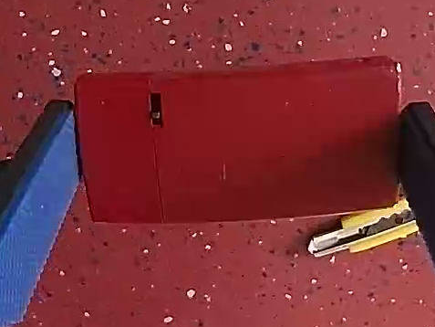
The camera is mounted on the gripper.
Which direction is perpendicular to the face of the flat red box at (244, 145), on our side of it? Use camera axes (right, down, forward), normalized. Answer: (-0.03, 0.36, -0.93)
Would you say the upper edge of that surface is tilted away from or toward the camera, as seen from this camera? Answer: Toward.
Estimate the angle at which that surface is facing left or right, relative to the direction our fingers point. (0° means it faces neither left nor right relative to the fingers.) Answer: 1 degree right.
